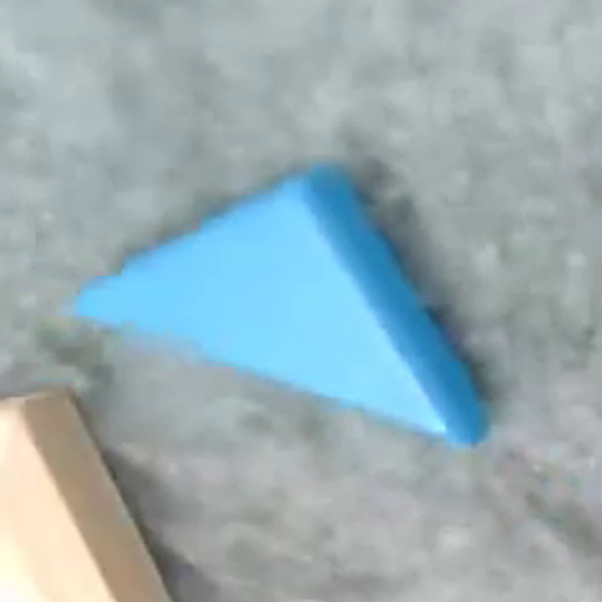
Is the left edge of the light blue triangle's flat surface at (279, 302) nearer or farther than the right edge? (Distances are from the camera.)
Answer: farther
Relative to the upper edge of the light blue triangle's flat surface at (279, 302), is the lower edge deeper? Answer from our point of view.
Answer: yes
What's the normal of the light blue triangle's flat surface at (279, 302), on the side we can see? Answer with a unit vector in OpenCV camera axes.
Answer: [-0.45, 0.25, -0.86]
